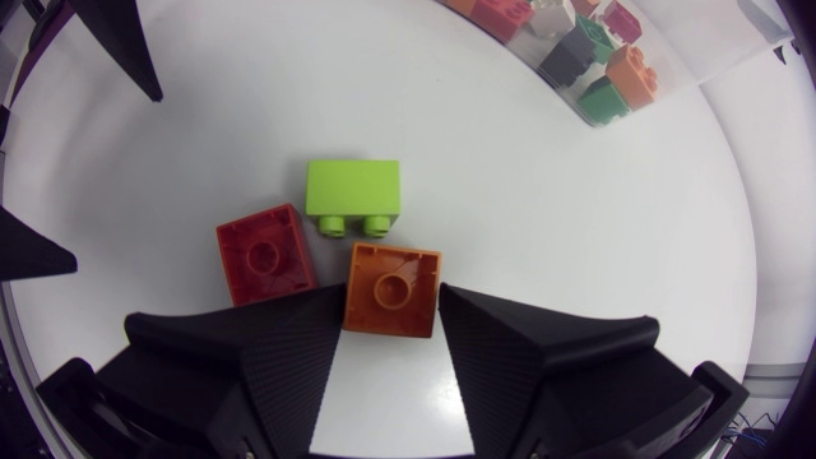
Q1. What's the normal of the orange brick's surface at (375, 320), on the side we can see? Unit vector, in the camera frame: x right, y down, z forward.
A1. (0.08, -0.23, -0.97)

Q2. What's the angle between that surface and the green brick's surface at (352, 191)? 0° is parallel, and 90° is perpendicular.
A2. 7 deg

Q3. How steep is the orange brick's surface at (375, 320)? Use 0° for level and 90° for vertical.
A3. 7 deg

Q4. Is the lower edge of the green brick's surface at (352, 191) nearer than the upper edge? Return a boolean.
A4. true

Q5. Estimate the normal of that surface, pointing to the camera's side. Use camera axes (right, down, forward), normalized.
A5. (0.16, -0.14, -0.98)

